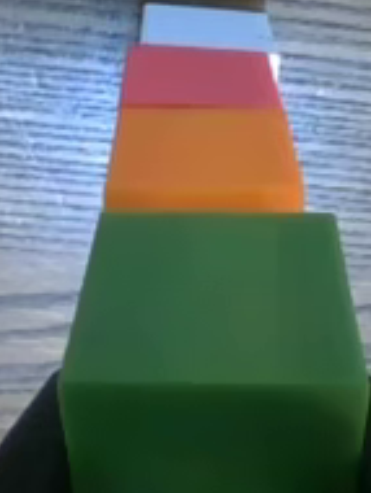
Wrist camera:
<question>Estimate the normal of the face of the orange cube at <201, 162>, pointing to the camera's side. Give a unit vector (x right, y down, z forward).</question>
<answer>(-0.04, -0.80, -0.60)</answer>
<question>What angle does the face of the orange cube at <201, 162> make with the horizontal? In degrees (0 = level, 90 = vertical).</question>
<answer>85 deg</answer>
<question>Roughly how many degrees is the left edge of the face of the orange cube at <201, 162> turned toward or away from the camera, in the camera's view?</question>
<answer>3 deg away</answer>
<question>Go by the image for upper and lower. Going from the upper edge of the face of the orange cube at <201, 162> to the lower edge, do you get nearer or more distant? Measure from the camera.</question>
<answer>Nearer</answer>
